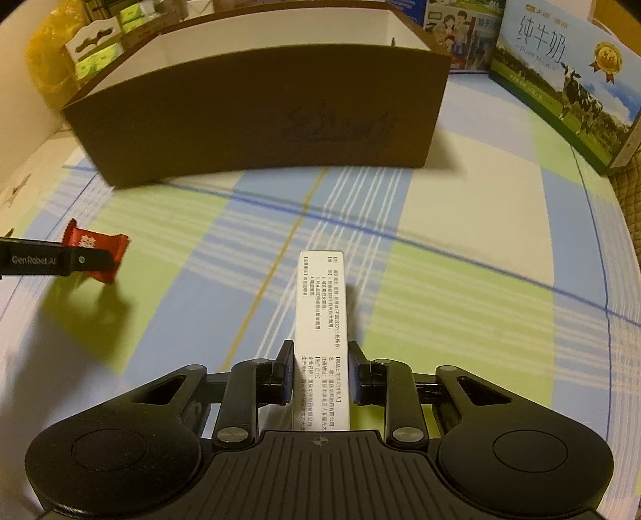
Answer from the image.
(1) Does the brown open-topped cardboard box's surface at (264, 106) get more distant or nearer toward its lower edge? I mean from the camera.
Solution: More distant
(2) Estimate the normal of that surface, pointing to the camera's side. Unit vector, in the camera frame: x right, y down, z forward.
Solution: x=-0.01, y=0.86, z=-0.51
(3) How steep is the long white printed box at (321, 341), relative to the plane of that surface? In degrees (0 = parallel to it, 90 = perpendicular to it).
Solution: 89°
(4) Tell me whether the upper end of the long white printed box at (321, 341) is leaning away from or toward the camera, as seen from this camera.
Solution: Away
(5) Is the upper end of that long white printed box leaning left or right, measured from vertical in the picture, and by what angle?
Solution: 0°
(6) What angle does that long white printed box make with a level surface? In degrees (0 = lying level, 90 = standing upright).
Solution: 2°
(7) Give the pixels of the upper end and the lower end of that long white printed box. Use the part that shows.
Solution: (321, 250) and (321, 431)
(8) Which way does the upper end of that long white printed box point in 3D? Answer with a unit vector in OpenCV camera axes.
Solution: x=0.00, y=-0.87, z=0.50
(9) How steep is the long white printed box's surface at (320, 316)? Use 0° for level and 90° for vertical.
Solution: 1°
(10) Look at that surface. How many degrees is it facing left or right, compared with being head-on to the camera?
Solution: 1° left
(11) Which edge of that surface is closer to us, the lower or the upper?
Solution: Lower
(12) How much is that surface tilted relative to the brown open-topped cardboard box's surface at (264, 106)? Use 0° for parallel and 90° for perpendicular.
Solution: 90°
